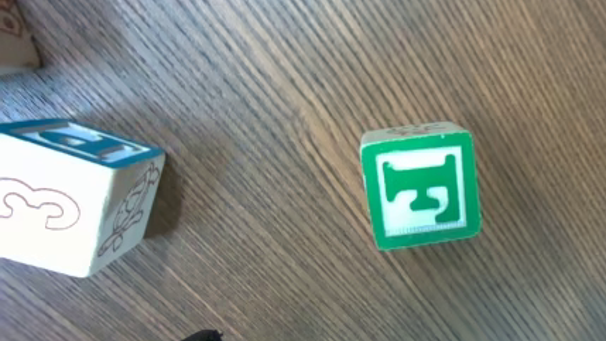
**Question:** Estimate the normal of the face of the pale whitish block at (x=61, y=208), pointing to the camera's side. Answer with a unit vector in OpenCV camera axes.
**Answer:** x=-0.11, y=0.18, z=-0.98

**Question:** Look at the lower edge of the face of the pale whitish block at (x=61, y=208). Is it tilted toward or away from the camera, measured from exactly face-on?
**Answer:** Away.

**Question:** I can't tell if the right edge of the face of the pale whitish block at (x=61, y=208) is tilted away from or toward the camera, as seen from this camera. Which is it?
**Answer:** Toward.

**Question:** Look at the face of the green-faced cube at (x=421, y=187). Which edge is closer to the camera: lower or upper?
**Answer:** Upper.

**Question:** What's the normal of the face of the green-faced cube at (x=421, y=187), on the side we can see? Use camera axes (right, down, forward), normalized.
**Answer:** x=-0.17, y=0.19, z=-0.97

